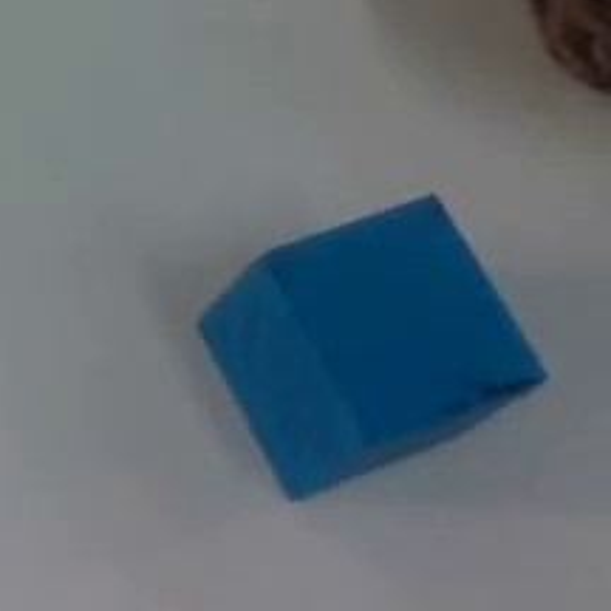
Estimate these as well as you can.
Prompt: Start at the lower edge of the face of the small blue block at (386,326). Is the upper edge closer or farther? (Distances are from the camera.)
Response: Farther

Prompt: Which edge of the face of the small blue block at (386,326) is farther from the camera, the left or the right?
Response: The right edge

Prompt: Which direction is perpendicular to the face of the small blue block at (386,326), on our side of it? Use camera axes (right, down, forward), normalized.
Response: x=0.35, y=-0.36, z=-0.86

